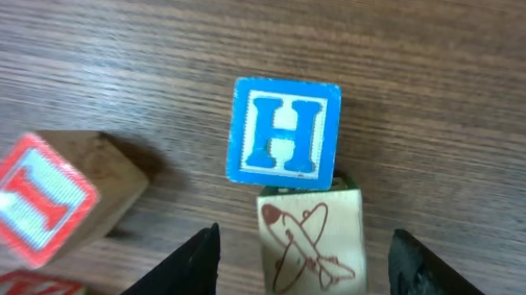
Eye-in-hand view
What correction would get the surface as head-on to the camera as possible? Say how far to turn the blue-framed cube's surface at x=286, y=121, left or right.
turn it 6 degrees right
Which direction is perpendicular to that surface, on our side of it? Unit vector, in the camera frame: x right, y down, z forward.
x=-0.17, y=0.07, z=-0.98
